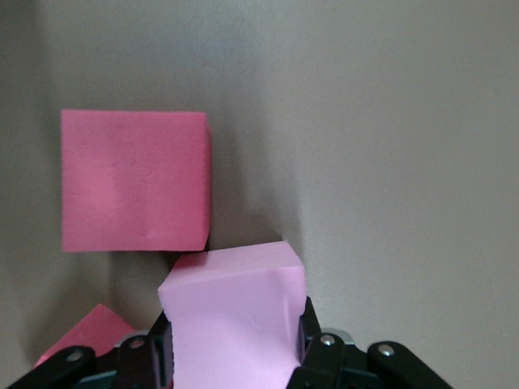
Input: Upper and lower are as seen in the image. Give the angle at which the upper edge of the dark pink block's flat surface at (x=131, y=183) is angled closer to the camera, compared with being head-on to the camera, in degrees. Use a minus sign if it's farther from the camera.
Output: 0
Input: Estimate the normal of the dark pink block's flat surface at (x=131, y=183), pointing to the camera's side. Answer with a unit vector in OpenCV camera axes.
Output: x=0.09, y=0.03, z=-1.00
